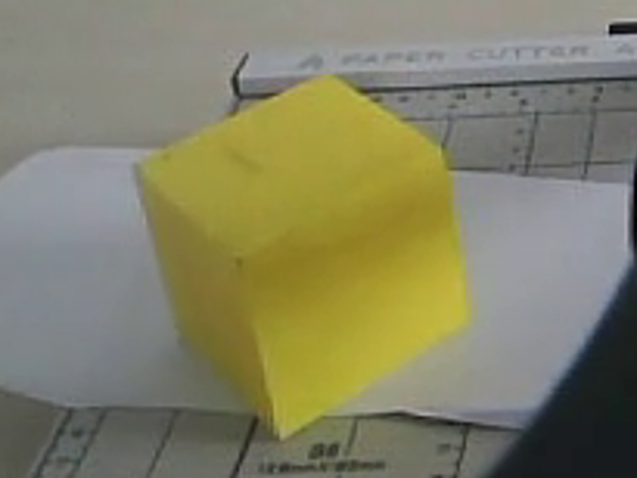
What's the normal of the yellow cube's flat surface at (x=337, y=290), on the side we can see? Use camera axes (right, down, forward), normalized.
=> [0.49, 0.43, -0.76]
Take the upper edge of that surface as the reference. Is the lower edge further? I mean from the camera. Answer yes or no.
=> Yes.
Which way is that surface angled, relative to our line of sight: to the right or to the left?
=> Right.
